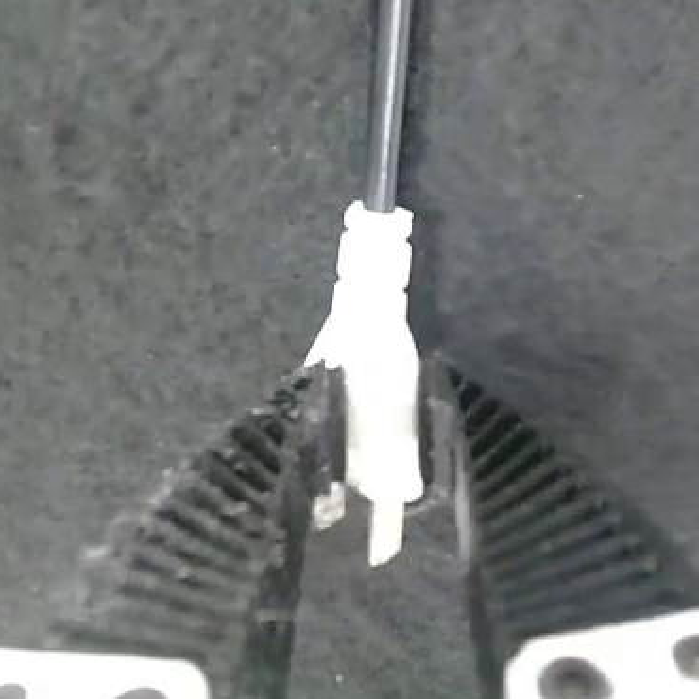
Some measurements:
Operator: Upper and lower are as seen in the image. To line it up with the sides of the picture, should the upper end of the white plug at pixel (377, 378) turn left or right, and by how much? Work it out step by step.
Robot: Ends: upper (362, 202); lower (392, 564)
Result: Turn it 5° right
